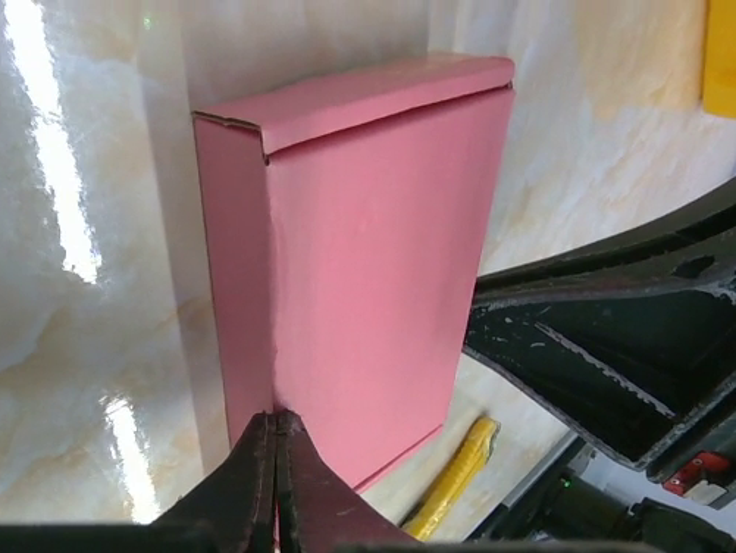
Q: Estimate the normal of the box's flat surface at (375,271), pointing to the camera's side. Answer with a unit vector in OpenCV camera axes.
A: [0.72, 0.37, -0.58]
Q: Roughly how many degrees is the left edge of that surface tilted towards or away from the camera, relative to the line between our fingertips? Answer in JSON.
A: {"direction": "towards", "degrees": 39}
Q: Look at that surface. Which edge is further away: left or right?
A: right
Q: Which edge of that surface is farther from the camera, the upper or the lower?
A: lower
